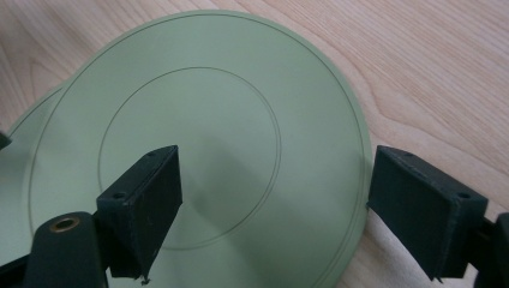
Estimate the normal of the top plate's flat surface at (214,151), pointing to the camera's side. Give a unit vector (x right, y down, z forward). (-0.08, -0.28, -0.96)
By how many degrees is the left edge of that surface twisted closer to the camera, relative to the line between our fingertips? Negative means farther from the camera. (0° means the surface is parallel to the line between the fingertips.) -5
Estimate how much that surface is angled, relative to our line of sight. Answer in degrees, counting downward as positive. -15
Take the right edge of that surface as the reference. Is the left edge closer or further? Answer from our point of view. further
